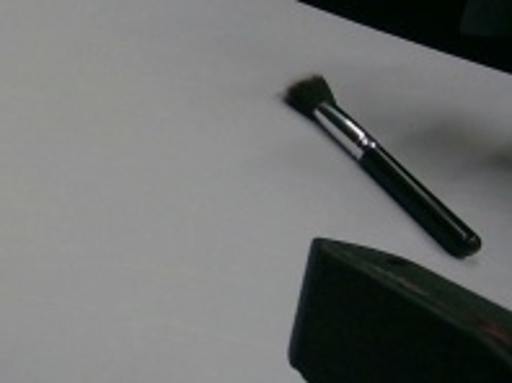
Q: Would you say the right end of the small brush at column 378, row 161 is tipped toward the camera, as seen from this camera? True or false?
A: true
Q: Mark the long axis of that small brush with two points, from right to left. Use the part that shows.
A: column 471, row 252 and column 297, row 81
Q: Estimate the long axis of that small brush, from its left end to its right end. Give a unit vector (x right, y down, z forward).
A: (0.42, 0.65, -0.64)
